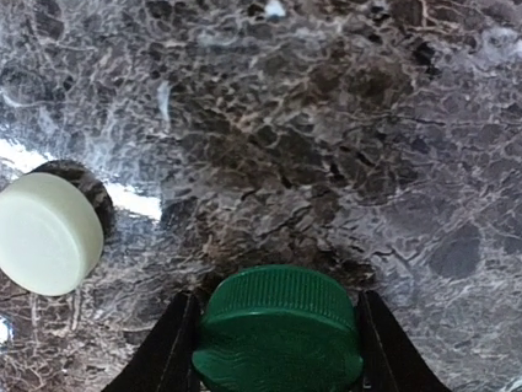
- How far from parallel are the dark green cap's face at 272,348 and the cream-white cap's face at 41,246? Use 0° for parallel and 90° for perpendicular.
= 6 deg
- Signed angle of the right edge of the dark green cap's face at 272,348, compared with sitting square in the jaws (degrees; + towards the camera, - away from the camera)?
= 4
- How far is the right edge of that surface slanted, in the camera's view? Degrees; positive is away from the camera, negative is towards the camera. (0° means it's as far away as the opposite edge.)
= -7
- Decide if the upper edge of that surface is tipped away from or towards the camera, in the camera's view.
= Towards
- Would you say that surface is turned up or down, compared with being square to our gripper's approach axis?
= Up
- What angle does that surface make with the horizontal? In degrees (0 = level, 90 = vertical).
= 6 deg
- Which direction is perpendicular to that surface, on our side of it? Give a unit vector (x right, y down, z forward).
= (-0.11, 0.40, -0.91)
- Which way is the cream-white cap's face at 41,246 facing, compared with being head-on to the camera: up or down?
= Down
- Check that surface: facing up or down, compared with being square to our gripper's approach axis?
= Up
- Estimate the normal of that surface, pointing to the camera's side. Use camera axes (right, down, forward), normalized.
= (-0.02, 0.36, -0.93)
